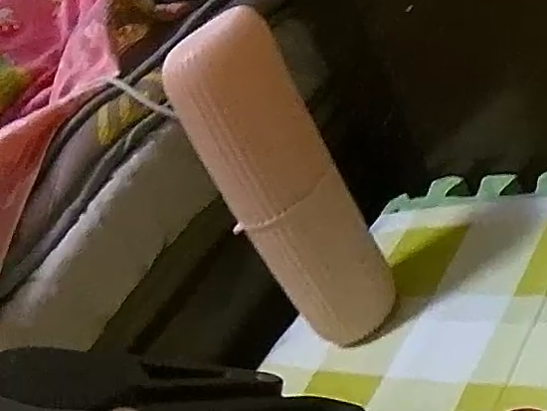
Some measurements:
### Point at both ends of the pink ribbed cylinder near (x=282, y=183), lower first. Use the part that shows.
(x=374, y=338) and (x=205, y=23)

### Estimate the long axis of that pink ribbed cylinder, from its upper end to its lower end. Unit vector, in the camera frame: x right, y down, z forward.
[0.51, 0.78, 0.37]

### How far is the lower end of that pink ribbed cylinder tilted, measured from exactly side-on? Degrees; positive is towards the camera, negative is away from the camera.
-22

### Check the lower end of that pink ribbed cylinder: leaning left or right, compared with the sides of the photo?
right

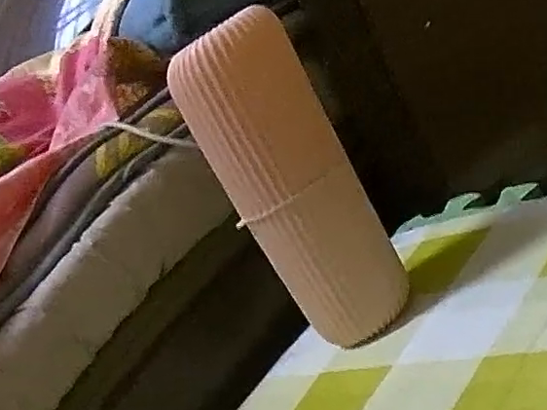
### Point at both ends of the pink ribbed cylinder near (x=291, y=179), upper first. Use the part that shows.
(x=211, y=29) and (x=382, y=330)

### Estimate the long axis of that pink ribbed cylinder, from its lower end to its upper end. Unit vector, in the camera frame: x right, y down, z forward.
[-0.54, -0.81, -0.24]

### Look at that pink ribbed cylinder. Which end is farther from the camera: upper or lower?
lower

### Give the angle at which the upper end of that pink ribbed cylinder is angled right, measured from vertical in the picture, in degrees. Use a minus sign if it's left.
-30

